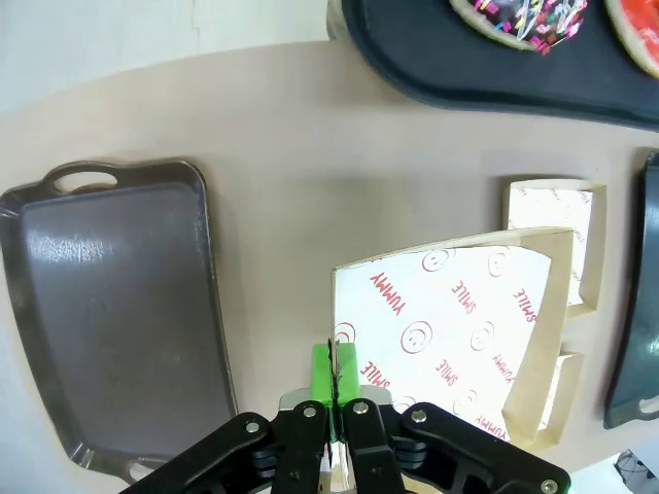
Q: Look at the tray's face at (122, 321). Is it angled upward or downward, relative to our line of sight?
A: Downward
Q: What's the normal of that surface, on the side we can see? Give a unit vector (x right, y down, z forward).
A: (0.01, 0.19, -0.98)
